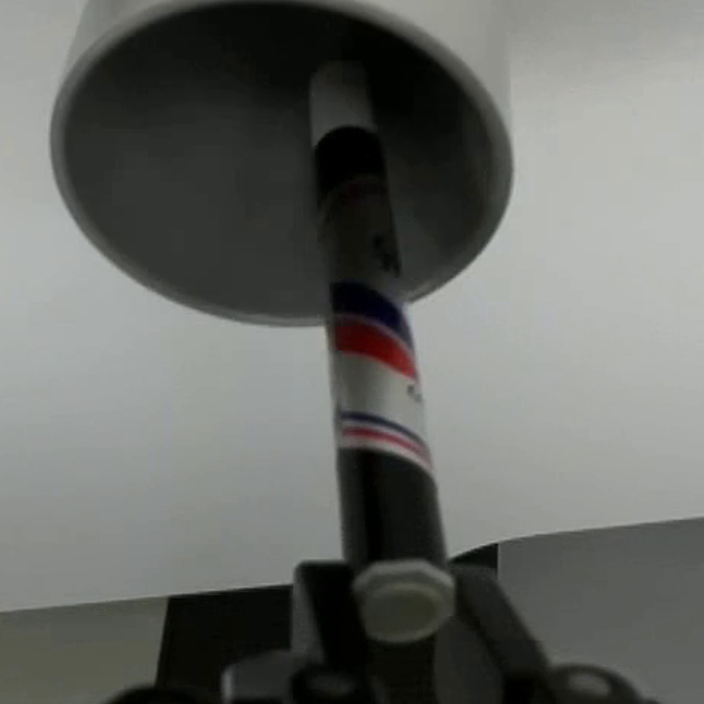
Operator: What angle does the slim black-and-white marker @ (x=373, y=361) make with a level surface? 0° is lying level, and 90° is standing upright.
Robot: 77°
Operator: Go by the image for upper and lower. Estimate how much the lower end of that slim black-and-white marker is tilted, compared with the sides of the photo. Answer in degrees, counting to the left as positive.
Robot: -7
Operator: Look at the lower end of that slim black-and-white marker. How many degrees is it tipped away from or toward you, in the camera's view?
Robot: Toward by 47°
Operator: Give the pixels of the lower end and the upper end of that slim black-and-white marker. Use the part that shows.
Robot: (x=410, y=642) and (x=335, y=63)
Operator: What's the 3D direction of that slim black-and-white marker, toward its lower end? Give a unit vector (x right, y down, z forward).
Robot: x=0.09, y=0.71, z=-0.70
